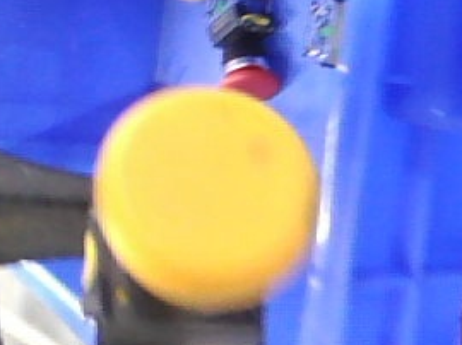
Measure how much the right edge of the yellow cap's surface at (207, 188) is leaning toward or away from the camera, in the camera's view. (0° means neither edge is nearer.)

Away by 5°.

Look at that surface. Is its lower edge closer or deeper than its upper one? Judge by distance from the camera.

Closer.

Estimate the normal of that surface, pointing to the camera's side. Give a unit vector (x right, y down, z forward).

[0.11, -0.34, -0.93]

